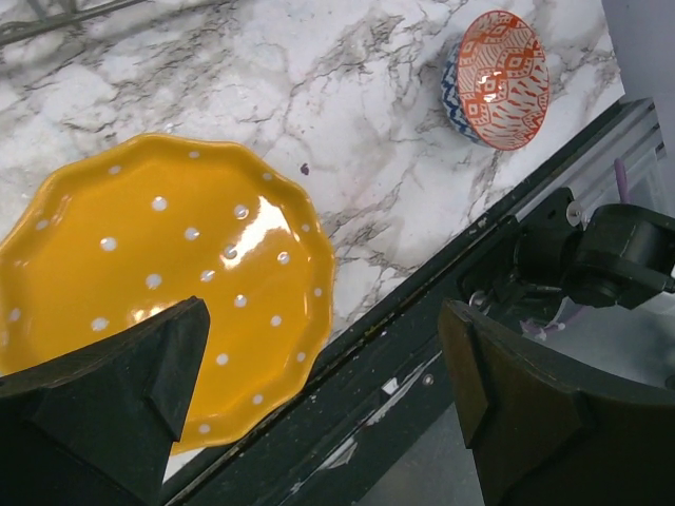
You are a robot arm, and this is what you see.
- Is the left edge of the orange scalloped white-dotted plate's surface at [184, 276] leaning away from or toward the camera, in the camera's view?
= toward the camera
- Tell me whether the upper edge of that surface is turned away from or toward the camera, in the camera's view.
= toward the camera
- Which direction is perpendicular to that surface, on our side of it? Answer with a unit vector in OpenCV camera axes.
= x=0.49, y=0.11, z=-0.87
